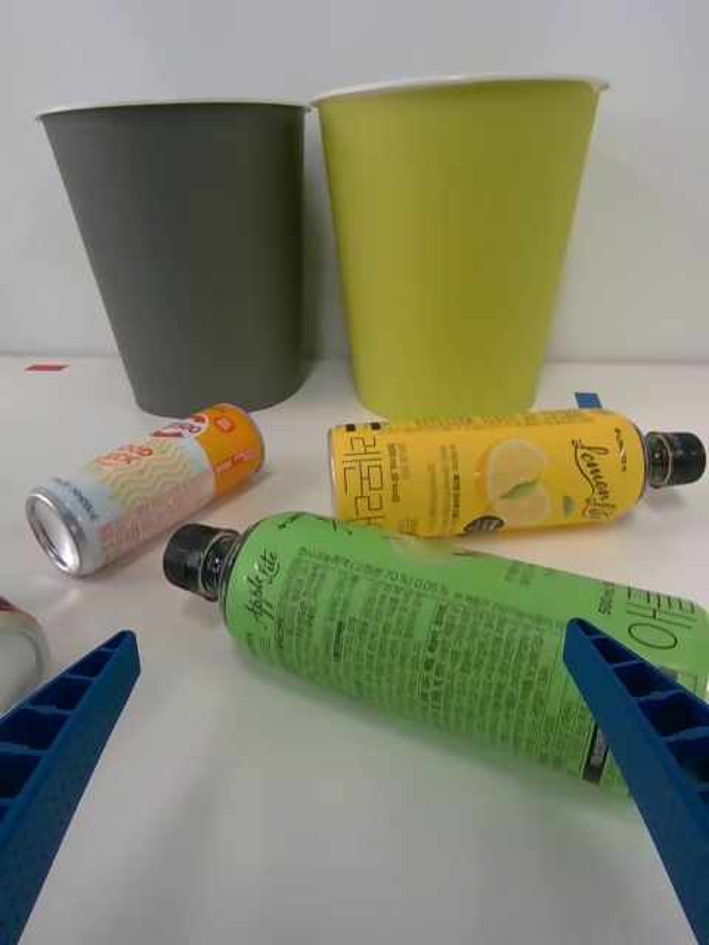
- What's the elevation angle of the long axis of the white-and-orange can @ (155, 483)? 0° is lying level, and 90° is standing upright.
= 3 degrees
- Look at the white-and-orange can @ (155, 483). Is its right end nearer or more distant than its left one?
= more distant
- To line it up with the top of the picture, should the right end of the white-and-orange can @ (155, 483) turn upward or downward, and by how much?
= turn it 31 degrees downward
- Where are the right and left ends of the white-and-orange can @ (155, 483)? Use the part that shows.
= (254, 423) and (45, 550)
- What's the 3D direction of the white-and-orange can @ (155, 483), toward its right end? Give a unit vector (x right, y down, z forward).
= (0.54, -0.46, 0.70)
